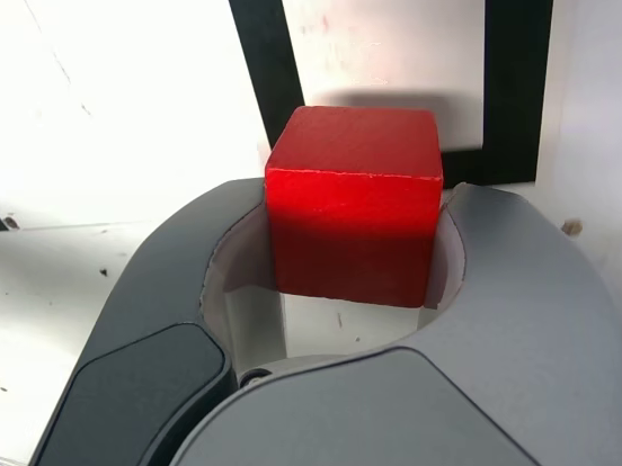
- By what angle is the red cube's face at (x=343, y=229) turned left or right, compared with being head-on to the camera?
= Left by 8°.
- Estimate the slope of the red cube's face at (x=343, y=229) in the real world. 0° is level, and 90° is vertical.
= 8°.
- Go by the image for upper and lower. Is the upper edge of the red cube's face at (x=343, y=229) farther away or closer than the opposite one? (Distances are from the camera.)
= Closer.
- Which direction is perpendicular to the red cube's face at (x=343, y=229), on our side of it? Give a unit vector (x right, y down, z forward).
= x=-0.18, y=0.51, z=-0.84
